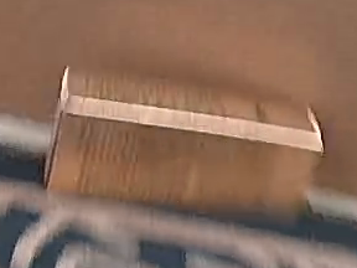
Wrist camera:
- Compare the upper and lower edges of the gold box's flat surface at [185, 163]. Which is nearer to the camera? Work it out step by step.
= Normal (right, down, forward): (0.13, 0.33, -0.93)
Result: Upper
